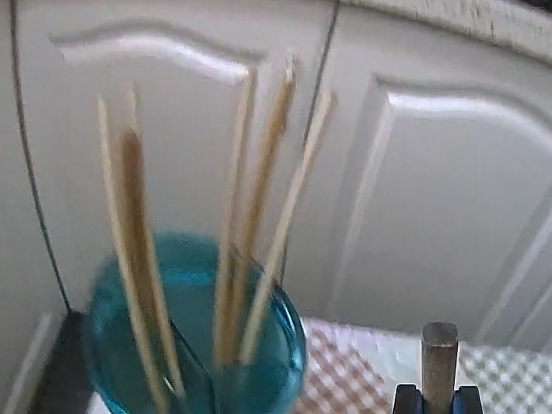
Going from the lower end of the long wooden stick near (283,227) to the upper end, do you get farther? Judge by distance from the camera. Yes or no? No
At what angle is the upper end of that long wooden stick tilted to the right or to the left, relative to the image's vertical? 18 deg to the right
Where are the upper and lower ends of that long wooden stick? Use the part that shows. (332,92) and (244,364)
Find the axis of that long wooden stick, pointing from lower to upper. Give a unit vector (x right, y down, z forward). x=0.29, y=-0.91, z=-0.30
